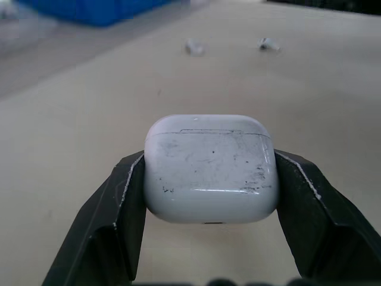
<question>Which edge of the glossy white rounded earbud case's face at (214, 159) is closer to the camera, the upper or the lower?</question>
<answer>lower</answer>
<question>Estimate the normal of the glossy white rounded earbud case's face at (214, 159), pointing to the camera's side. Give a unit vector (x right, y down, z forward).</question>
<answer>[0.01, -0.57, -0.82]</answer>
